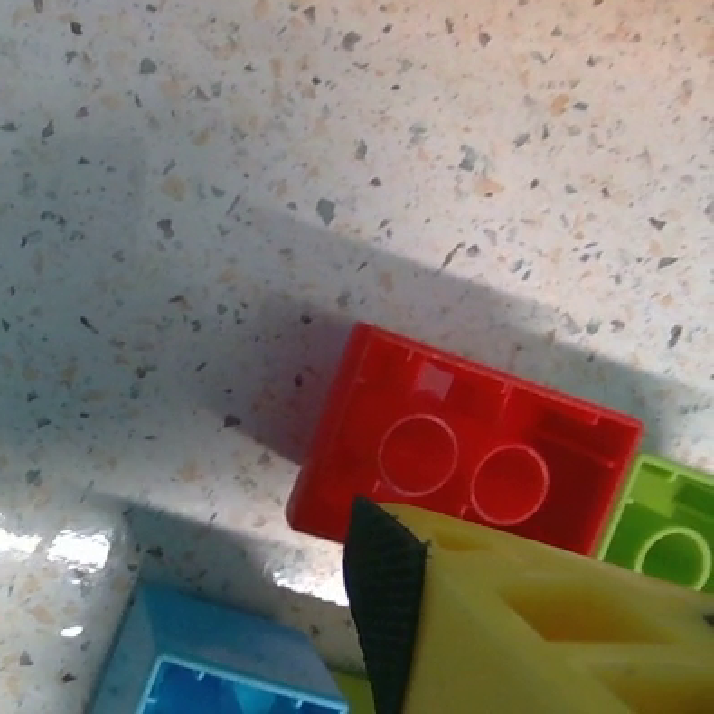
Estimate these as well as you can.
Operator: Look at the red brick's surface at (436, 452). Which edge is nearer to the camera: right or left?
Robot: Left
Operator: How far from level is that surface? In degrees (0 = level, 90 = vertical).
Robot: 3°
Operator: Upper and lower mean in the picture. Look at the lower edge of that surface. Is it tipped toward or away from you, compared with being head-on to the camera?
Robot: Away
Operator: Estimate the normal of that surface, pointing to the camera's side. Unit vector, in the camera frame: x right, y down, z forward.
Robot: x=0.44, y=0.18, z=-0.88
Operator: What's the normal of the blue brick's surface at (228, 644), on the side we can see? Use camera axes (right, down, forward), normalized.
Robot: x=0.33, y=-0.94, z=-0.02
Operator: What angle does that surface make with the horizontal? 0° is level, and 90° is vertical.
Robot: 87°
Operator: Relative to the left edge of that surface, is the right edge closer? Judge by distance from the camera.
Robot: No
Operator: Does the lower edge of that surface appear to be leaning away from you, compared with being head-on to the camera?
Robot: No
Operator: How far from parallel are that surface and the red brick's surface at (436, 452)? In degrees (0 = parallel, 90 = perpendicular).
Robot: 90°
